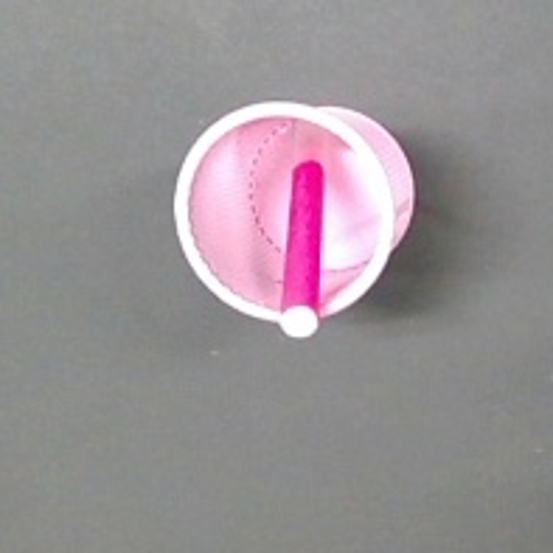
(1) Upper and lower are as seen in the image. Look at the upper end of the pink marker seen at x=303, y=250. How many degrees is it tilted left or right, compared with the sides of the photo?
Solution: right by 3°
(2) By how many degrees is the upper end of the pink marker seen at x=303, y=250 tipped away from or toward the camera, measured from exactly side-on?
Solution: away by 47°
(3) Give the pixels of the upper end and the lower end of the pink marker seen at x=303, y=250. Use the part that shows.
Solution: x=309, y=160 and x=298, y=338
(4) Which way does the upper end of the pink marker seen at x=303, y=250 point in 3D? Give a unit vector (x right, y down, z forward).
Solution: x=0.06, y=-0.71, z=0.70
